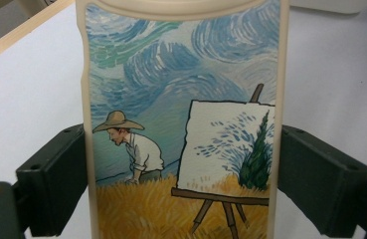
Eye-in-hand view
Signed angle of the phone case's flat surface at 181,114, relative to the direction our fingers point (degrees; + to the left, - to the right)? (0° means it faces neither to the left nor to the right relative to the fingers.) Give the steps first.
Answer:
Normal (right, down, forward): (0.08, 0.14, -0.99)
Fingers: (-0.09, -0.32, 0.94)
Result: 1
